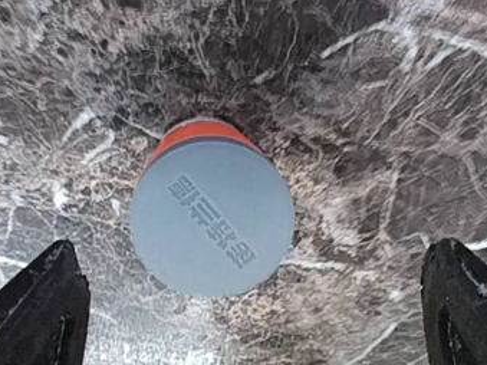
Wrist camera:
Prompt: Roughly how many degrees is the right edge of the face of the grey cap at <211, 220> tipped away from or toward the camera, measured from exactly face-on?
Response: 2 degrees away from the camera.

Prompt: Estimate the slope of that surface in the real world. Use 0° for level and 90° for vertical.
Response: 3 degrees.

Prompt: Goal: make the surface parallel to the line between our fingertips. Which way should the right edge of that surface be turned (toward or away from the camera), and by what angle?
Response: Turn it 7 degrees toward the camera.

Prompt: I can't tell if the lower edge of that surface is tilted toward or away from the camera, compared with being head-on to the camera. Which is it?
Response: Away from the camera.

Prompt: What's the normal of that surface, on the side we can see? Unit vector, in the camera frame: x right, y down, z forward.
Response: [0.09, 0.16, -0.98]

